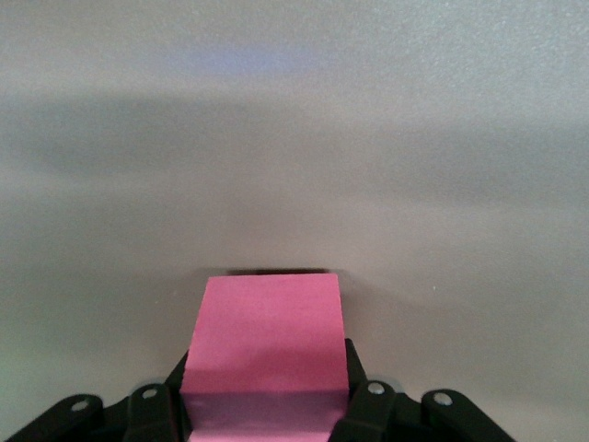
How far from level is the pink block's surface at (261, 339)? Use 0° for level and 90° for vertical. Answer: 80°.
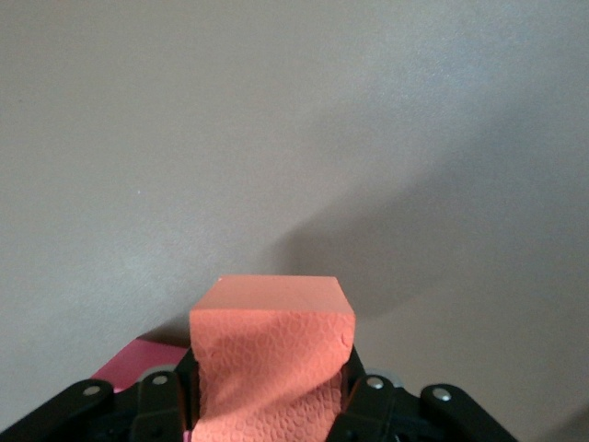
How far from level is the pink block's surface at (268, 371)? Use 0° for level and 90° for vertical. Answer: 3°.
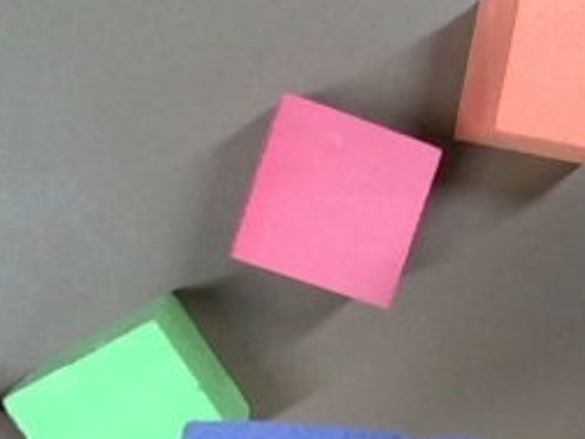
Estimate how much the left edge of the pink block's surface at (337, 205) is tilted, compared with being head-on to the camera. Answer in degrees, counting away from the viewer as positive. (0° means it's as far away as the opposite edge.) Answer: -5
